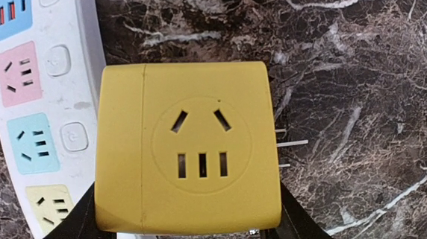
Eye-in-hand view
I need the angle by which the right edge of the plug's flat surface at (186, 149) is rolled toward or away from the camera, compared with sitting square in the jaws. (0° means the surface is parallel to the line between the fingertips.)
Away from the camera by 1 deg

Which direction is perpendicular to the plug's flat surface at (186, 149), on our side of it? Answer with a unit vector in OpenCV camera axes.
(0.08, -0.20, -0.98)

